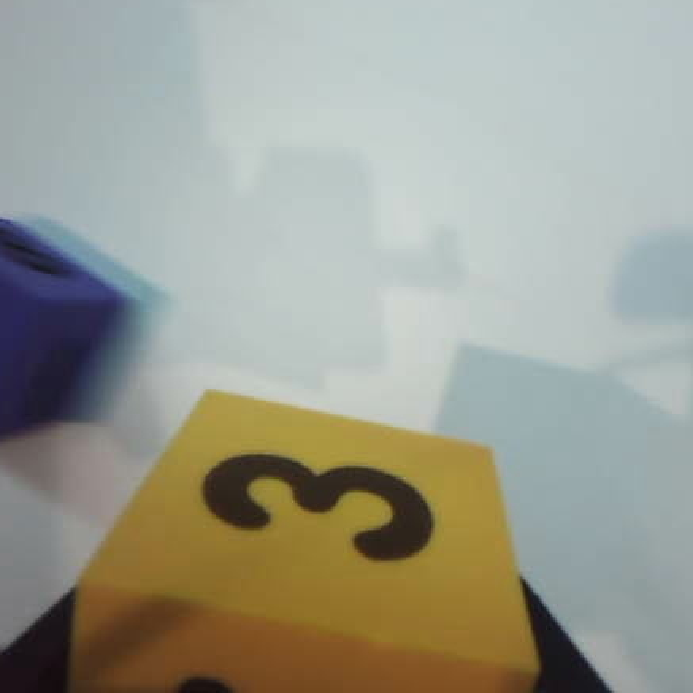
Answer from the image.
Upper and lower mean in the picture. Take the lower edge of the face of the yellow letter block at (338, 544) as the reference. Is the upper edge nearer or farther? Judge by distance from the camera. Farther.
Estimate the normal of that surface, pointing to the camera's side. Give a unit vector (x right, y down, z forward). x=0.14, y=-0.92, z=-0.37
